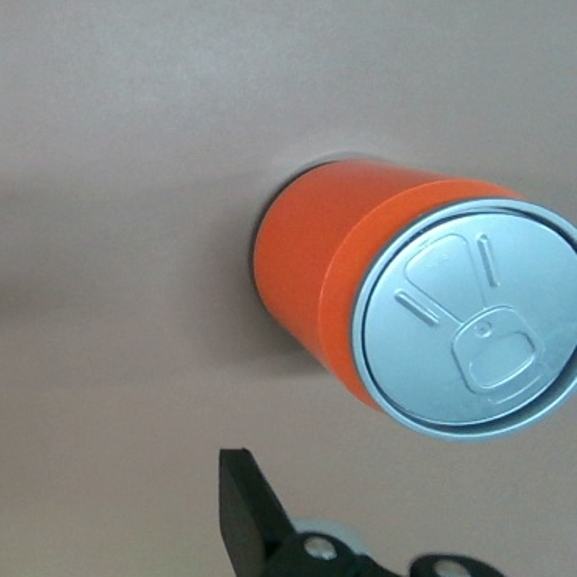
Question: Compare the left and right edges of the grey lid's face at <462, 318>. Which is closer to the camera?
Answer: The left edge.

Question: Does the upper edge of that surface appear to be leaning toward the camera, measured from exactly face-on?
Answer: Yes.

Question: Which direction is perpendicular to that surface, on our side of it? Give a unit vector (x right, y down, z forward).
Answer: x=0.31, y=0.29, z=-0.90

